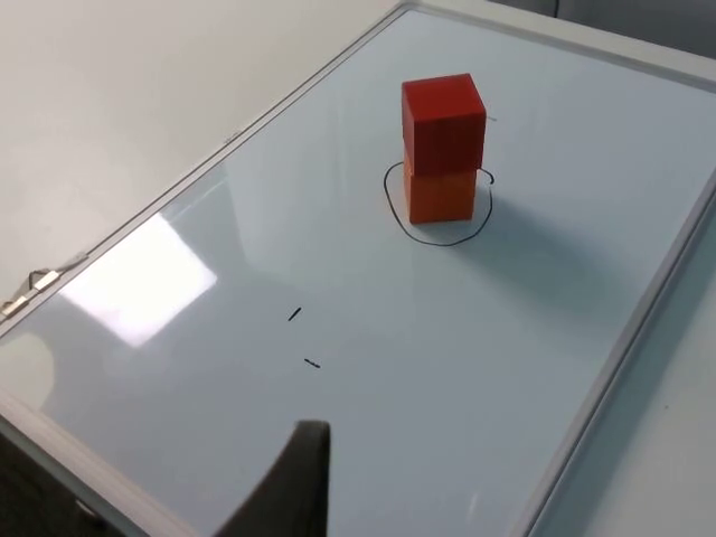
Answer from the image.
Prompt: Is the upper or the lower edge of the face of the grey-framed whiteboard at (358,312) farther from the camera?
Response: Upper

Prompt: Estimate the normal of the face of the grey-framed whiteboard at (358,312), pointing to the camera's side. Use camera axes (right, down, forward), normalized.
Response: (-0.07, -0.67, -0.74)

